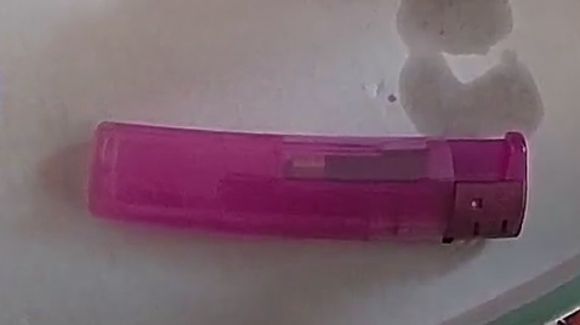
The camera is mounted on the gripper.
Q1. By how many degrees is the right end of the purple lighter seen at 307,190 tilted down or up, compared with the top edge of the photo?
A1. Down by 4 deg.

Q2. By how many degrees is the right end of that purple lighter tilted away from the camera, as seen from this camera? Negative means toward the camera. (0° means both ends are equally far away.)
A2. -6

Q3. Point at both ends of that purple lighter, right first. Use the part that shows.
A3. 528,192 and 88,165

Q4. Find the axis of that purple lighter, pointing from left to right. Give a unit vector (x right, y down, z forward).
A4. (0.99, 0.07, -0.11)

